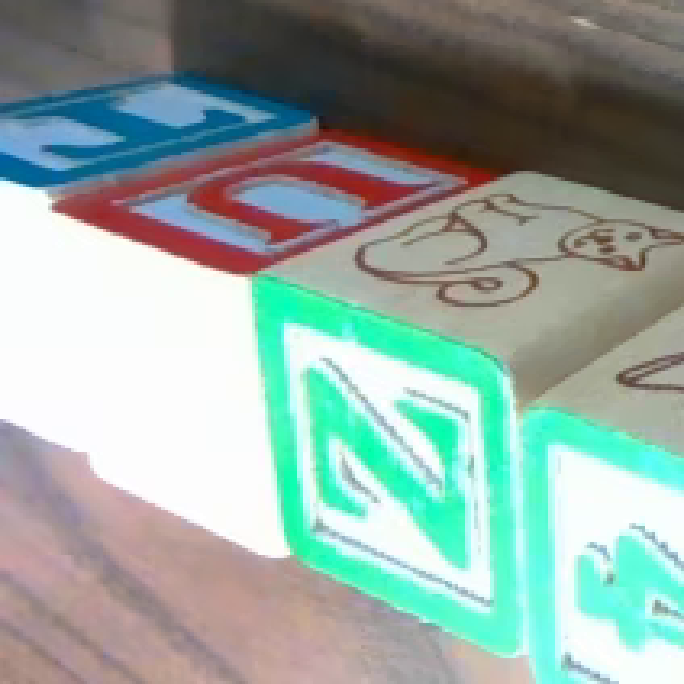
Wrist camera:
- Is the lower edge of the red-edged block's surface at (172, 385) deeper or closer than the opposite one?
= deeper
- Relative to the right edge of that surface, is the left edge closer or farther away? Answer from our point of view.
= farther away
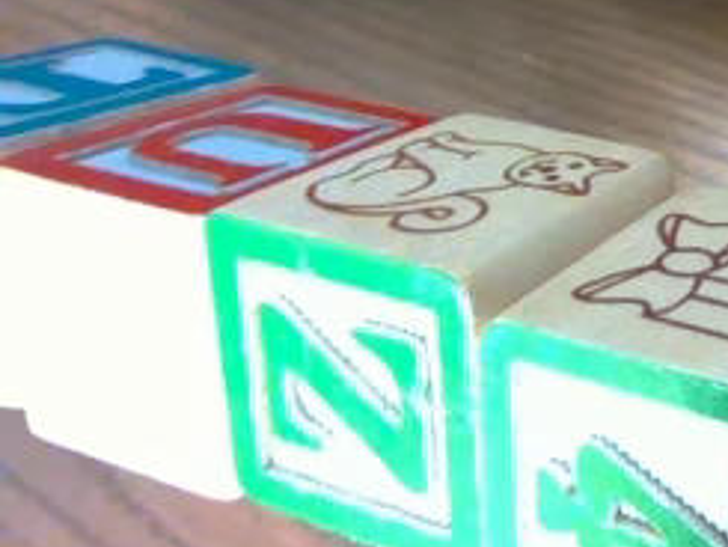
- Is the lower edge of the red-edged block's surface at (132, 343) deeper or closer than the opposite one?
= deeper
